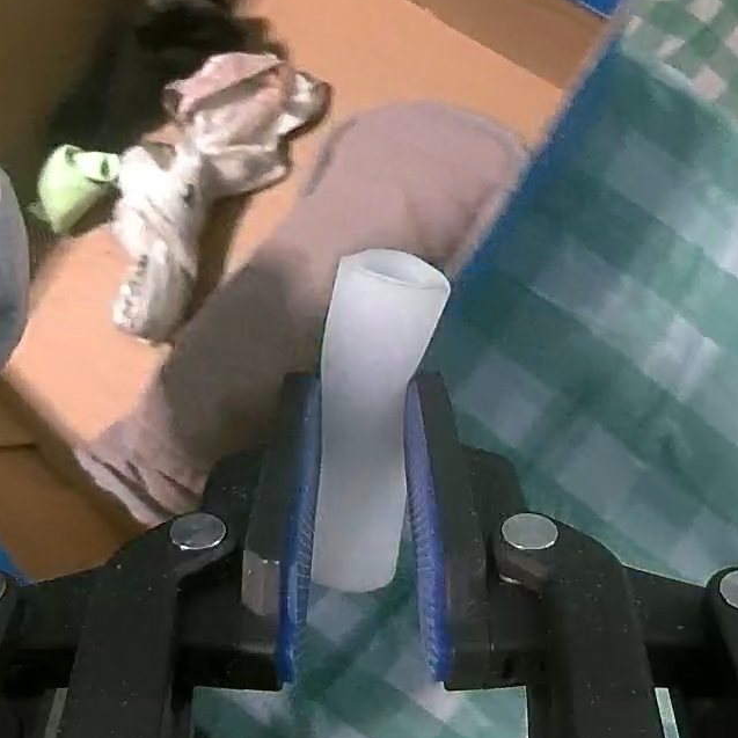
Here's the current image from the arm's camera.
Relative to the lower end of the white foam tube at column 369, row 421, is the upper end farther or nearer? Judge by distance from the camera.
nearer
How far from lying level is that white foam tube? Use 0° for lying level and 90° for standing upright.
26 deg
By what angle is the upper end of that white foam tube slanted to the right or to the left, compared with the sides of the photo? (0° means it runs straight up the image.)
to the right by 6 deg
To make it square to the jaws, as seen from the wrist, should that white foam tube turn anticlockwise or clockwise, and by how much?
turn it anticlockwise by 5 deg
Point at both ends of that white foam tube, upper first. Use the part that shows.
column 387, row 249 and column 349, row 591
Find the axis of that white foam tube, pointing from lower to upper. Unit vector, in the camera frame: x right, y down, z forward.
x=0.09, y=-0.90, z=-0.44
